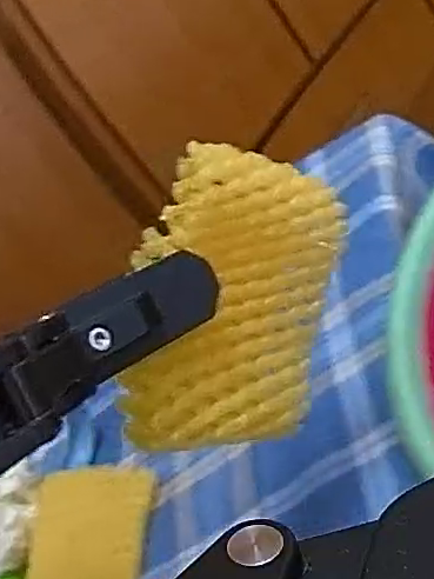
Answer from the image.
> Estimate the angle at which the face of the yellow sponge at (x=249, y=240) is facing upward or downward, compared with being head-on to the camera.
downward by 2 degrees
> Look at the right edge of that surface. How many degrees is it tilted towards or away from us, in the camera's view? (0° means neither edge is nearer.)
away from us by 26 degrees
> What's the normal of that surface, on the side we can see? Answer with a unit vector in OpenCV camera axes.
[0.40, 0.09, -0.91]
